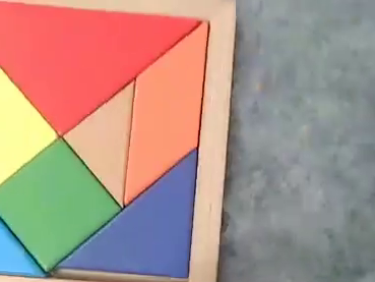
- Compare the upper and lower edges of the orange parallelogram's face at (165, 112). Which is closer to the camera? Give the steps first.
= Normal (right, down, forward): (0.05, -0.27, -0.96)
Result: The lower edge
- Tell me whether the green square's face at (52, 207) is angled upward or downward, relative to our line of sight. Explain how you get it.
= Normal (right, down, forward): (0.05, -0.28, -0.96)
Result: Upward
